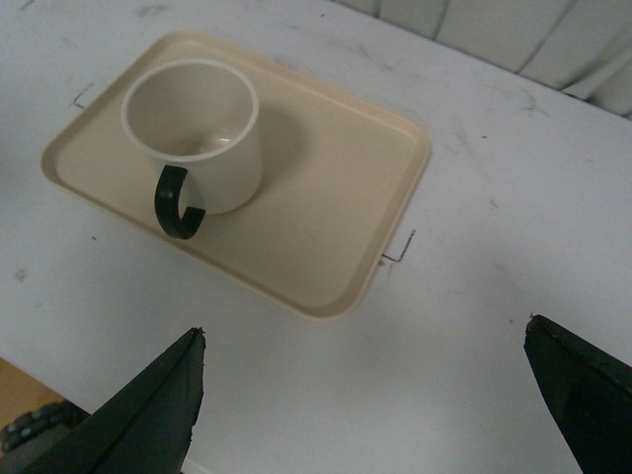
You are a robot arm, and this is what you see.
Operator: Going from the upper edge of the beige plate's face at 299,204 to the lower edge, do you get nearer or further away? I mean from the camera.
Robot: nearer
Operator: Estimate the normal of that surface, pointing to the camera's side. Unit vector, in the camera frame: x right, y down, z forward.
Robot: (0.08, -0.44, -0.89)
